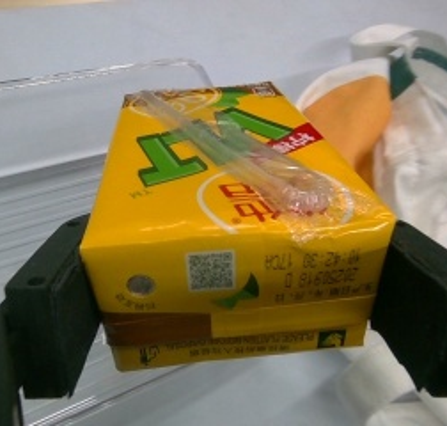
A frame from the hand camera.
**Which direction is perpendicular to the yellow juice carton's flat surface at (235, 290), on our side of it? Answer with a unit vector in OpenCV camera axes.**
[0.10, 0.45, -0.88]

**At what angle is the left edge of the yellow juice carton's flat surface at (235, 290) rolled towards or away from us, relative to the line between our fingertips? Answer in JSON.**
{"direction": "towards", "degrees": 2}

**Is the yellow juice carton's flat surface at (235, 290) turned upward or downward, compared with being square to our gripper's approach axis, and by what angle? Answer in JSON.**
{"direction": "down", "degrees": 10}

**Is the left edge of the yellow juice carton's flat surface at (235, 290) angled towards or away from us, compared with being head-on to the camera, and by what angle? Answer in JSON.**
{"direction": "towards", "degrees": 9}

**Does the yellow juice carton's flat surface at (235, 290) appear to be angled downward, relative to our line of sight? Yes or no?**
yes

